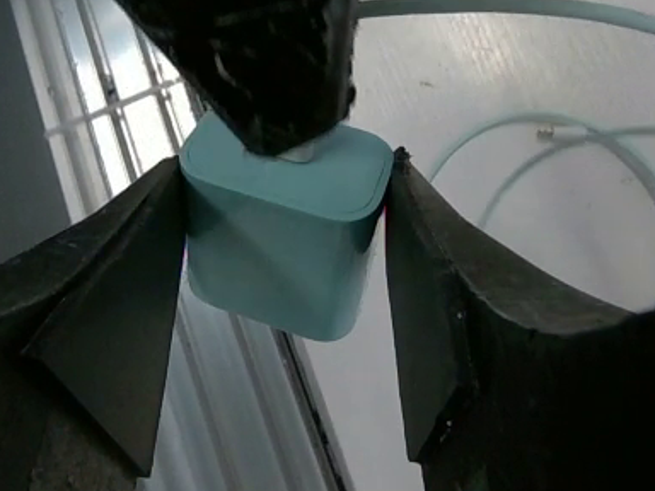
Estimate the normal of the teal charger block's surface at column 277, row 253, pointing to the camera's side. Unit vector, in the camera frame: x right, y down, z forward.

(-0.24, 0.72, -0.65)

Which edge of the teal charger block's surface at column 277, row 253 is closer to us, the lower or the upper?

Upper

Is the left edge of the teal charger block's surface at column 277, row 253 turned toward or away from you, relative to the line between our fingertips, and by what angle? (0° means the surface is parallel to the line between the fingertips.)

Away by 14°

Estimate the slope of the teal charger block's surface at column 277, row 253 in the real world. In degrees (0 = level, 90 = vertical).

47°

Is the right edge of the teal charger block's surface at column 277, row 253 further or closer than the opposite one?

Closer

